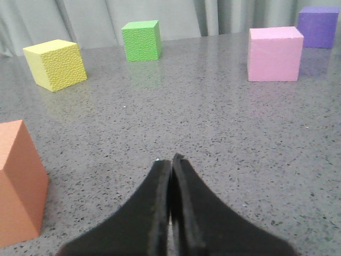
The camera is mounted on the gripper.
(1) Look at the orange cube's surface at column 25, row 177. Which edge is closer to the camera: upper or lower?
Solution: the lower edge
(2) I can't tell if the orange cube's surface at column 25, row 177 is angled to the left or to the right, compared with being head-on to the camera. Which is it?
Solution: to the right
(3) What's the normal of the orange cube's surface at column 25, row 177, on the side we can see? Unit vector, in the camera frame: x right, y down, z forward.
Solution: (0.95, -0.24, 0.18)
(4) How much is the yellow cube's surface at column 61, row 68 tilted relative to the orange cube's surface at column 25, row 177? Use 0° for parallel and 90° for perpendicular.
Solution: 59°
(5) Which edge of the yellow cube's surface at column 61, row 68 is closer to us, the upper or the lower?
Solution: the upper edge
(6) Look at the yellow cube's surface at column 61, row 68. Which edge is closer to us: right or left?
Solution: the left edge
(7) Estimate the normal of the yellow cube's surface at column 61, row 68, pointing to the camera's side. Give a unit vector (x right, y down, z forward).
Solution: (0.73, 0.30, -0.61)
